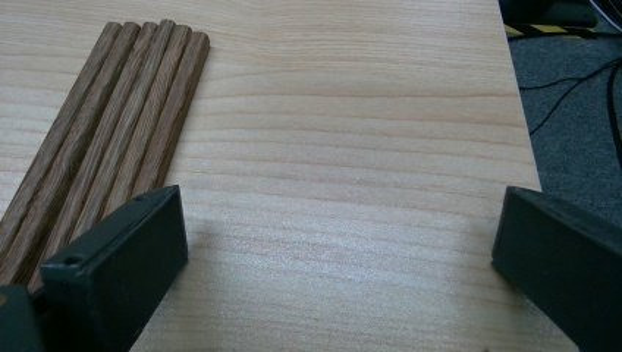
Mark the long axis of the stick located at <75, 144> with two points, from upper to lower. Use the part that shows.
<132, 22> and <8, 283>
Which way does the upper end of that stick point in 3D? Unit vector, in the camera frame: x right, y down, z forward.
[0.09, -0.90, 0.43]
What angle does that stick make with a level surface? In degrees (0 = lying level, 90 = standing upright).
1°.
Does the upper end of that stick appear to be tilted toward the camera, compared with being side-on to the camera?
No.
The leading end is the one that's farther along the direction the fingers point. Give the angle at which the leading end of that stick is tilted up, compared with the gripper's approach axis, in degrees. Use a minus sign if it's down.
47
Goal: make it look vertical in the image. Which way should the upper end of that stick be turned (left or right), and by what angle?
Turn it 25° left.
